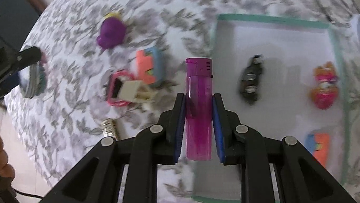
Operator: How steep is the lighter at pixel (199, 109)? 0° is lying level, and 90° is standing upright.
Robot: 18 degrees.
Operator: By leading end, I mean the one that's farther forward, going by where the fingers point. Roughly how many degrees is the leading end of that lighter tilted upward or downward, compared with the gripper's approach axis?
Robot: Up by 63 degrees.
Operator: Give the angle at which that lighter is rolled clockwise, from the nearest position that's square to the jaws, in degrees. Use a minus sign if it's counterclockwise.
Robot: 1
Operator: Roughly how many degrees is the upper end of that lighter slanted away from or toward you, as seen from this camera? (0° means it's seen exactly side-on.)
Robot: Toward by 8 degrees.
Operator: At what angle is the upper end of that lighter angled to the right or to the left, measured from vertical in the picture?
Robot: Right by 1 degree.
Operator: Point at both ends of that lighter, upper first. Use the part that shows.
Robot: (199, 57) and (198, 160)
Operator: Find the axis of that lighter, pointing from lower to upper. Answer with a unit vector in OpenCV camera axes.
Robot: x=0.02, y=-1.00, z=-0.08
